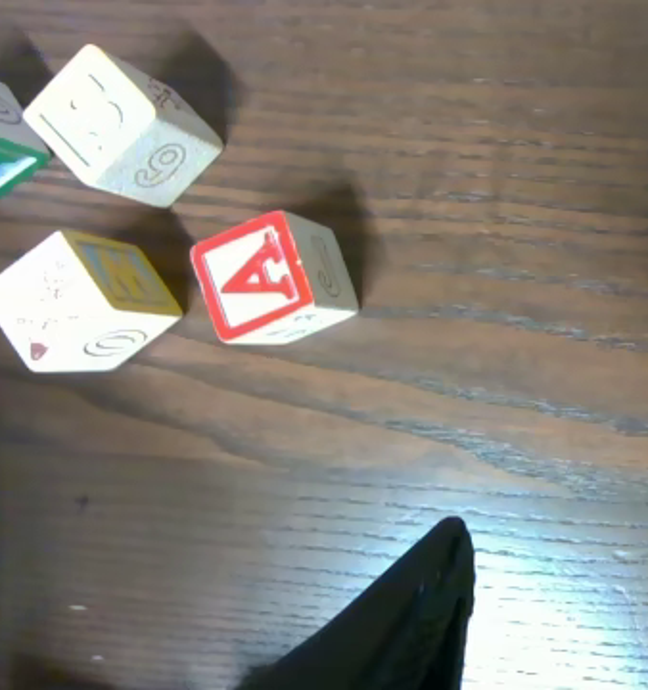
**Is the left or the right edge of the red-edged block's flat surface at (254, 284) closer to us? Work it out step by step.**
Normal (right, down, forward): x=-0.47, y=-0.01, z=-0.88
Result: right

